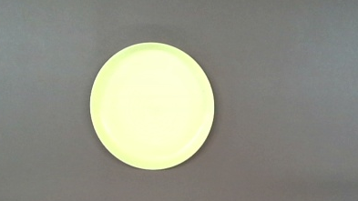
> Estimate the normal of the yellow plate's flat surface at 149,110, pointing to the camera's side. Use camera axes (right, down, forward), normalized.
x=-0.01, y=0.00, z=-1.00
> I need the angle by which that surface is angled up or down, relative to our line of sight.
2° down.
